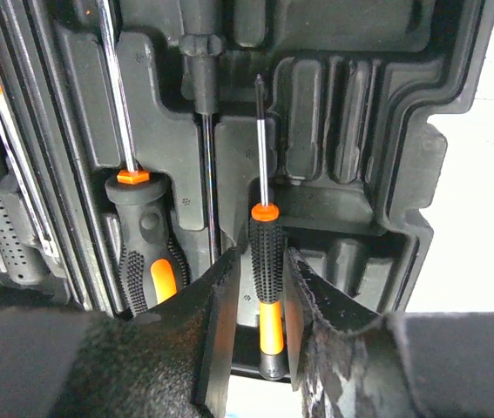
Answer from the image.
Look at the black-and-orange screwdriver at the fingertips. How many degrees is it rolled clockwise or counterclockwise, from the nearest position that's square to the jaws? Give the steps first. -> Ends: upper (258, 75); lower (273, 380)
Axis, lower to upper (right, down, forward): [-0.06, -0.94, -0.34]
Fingers: [0.03, -0.76, 0.65]
Result: CCW by 3 degrees
